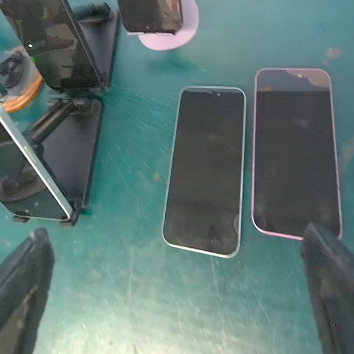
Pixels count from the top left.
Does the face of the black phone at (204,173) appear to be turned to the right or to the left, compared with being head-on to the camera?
to the left

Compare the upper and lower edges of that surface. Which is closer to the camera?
the lower edge

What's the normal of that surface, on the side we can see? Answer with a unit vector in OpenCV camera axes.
[-0.24, -0.14, -0.96]

